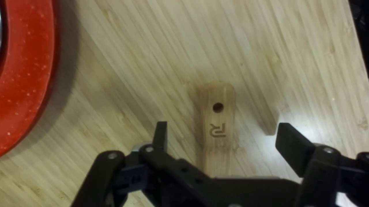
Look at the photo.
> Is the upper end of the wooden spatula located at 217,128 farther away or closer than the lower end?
Closer.
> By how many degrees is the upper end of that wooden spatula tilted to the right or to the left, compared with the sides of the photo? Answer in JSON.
{"direction": "left", "degrees": 1}
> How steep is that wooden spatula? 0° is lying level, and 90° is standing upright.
0 degrees.
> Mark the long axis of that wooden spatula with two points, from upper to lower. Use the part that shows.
216,82 and 217,177
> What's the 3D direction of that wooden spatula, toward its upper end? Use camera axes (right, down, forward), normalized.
x=-0.07, y=-0.93, z=-0.36
